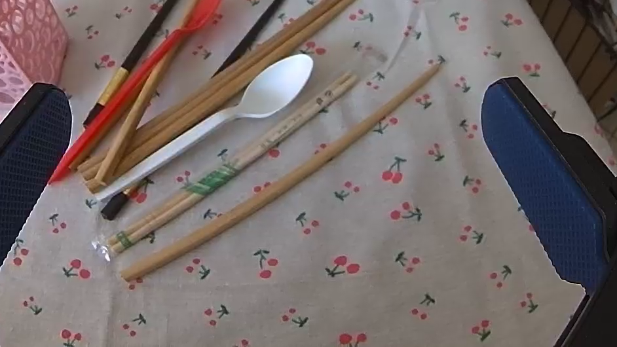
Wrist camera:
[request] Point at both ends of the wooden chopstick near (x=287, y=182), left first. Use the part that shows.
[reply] (x=123, y=278) and (x=440, y=66)
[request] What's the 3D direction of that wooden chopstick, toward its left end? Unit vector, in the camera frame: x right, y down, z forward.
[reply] [-0.79, 0.57, -0.23]
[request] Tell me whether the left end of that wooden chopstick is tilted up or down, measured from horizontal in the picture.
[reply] Down
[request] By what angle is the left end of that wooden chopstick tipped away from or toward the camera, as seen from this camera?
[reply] Toward by 12°
